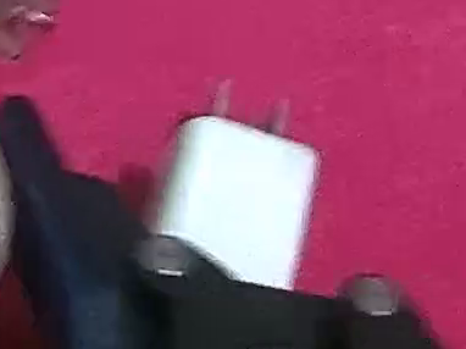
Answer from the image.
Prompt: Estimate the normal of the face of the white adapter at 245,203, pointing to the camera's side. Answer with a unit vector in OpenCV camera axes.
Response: x=0.36, y=-0.38, z=-0.85

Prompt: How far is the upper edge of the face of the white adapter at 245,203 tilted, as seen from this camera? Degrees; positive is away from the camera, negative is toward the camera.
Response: 22

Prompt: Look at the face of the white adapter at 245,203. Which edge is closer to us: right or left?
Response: the left edge

